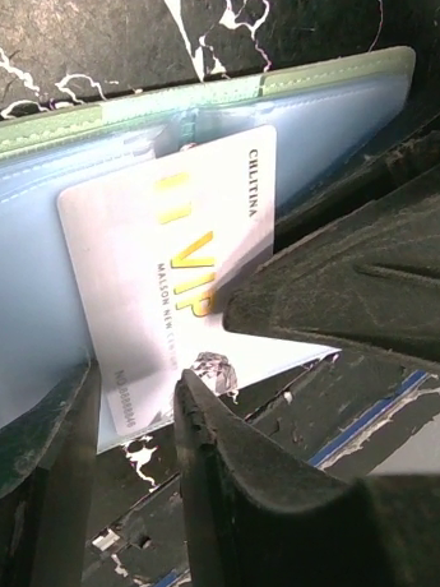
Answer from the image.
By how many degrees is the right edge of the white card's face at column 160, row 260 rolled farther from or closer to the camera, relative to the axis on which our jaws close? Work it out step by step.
Normal (right, down, forward): (0.51, 0.49, -0.71)
Line between the fingertips: (0.99, 0.00, 0.14)
Result: Farther by 24°.
